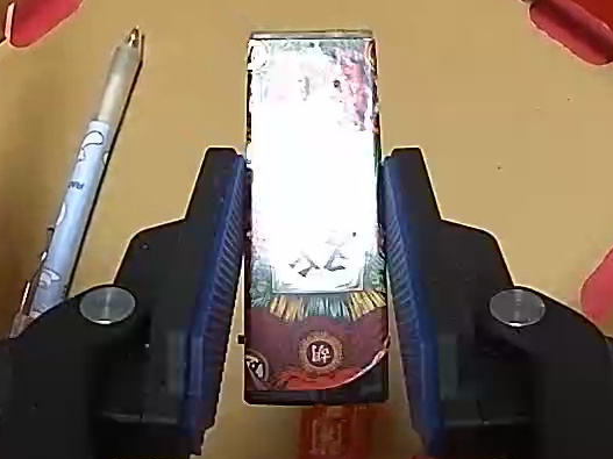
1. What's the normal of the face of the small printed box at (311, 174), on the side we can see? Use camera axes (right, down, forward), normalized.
[-0.04, -0.17, -0.98]
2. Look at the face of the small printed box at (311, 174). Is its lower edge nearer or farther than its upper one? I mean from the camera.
Nearer.
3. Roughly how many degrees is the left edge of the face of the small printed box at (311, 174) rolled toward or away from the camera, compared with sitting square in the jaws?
Away by 2°.
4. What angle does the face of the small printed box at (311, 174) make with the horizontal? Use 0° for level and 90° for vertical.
10°.
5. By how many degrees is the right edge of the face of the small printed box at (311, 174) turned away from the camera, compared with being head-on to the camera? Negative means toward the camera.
-2
